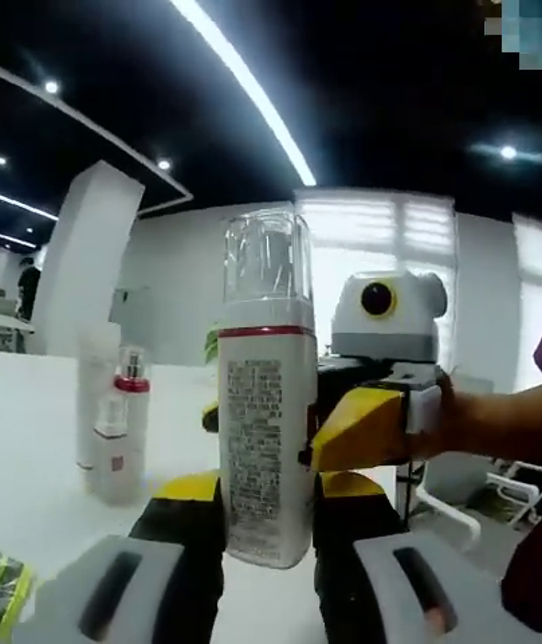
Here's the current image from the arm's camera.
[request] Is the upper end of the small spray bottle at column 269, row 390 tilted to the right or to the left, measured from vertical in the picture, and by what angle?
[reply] 0 degrees
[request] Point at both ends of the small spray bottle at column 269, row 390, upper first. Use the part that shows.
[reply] column 268, row 209 and column 267, row 568
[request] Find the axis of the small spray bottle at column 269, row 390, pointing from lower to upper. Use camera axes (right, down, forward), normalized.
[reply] x=0.00, y=-0.99, z=0.15
